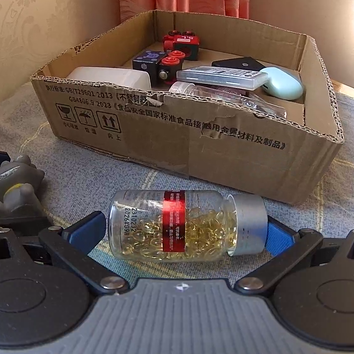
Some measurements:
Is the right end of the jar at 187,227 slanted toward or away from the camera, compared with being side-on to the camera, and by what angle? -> Away from the camera by 5 deg.
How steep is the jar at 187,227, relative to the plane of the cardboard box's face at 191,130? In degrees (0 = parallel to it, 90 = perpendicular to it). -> 21 deg.
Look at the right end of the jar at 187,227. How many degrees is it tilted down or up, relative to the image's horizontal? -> Down by 1 deg.
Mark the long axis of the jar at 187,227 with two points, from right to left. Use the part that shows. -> 267,225 and 108,224
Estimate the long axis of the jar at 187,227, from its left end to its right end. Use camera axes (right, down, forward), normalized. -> x=1.00, y=0.02, z=0.02
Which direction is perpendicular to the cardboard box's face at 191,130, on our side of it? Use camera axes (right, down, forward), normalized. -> x=-0.36, y=0.74, z=-0.57
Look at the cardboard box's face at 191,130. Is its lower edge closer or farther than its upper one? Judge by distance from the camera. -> Farther.
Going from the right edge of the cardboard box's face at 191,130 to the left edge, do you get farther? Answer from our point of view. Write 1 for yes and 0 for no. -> 1
